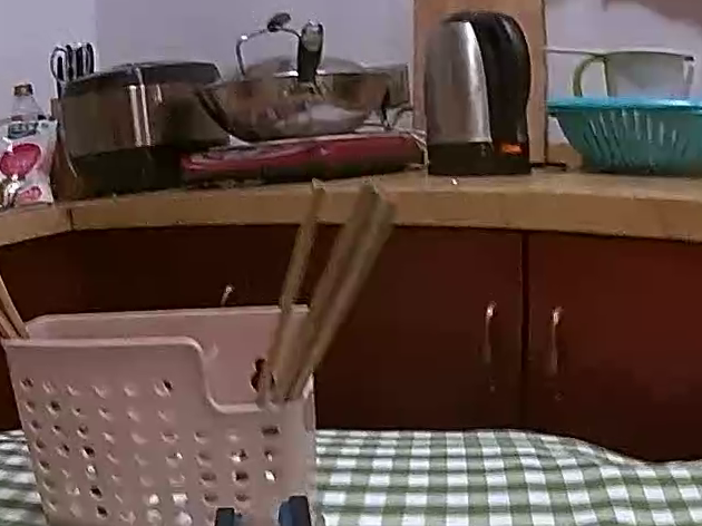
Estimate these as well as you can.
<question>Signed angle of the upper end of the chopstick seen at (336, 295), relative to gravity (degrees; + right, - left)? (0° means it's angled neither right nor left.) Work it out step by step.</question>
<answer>Ends: upper (385, 191); lower (286, 400)
Axis, lower to upper (right, down, forward): (0.36, -0.77, -0.52)
Up: (-0.06, -0.98, -0.16)
Result: 26</answer>
